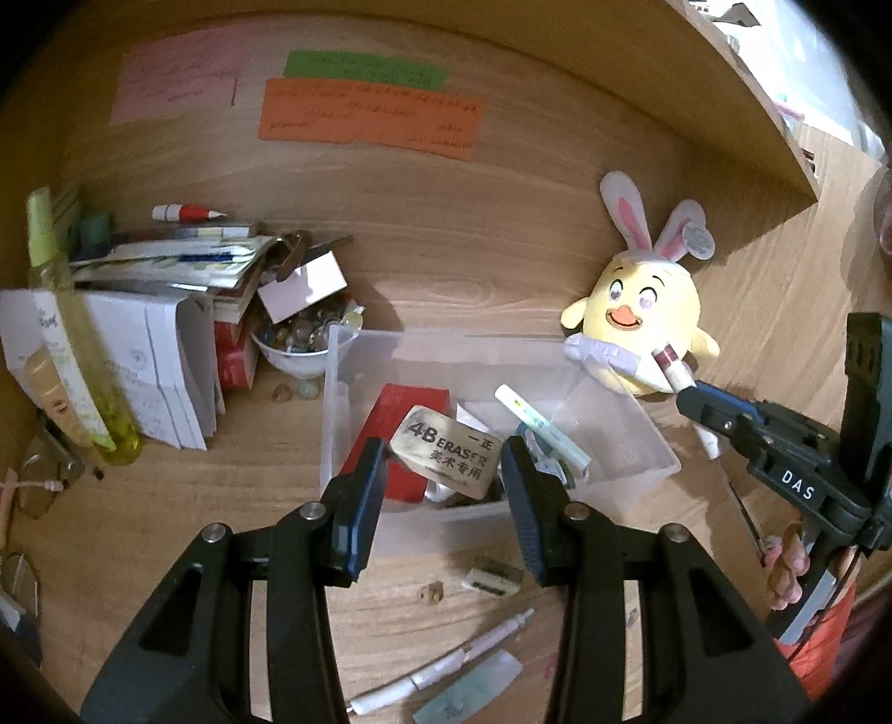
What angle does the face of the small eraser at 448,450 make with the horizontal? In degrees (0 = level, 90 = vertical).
19 degrees.
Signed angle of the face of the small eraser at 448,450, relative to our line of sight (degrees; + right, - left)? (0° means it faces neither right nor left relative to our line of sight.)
6
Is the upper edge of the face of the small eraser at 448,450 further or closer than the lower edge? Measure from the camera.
Further.
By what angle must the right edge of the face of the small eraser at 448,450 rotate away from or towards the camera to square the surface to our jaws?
Turn it towards the camera by 4 degrees.
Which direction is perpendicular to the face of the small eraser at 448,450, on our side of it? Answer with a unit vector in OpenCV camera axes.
x=0.09, y=-0.57, z=-0.82
